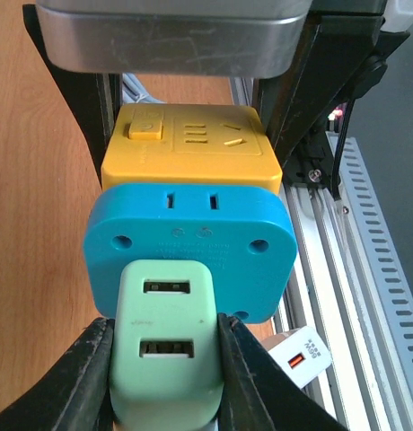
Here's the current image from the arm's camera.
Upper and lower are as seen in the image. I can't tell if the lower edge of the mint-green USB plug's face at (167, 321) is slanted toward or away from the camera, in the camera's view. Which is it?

toward

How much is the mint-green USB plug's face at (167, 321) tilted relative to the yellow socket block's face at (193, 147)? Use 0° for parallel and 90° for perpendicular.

2 degrees

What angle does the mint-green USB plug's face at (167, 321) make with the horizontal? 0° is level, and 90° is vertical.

24 degrees

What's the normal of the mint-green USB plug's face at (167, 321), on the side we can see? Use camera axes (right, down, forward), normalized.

[0.11, -0.74, -0.66]

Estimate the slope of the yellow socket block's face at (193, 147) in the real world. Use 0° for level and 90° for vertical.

23 degrees

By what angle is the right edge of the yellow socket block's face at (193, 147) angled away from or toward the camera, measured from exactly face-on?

8 degrees away

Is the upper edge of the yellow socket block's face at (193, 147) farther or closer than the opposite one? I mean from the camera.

farther

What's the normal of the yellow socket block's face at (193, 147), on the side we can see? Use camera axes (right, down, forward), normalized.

[0.11, -0.72, -0.68]

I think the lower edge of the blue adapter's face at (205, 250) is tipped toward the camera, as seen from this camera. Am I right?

no

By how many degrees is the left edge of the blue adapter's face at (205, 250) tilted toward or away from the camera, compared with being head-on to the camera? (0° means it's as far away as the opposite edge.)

4 degrees toward

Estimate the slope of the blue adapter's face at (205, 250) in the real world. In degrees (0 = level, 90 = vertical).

64 degrees

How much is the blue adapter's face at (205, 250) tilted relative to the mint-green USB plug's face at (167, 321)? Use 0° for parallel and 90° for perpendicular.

85 degrees

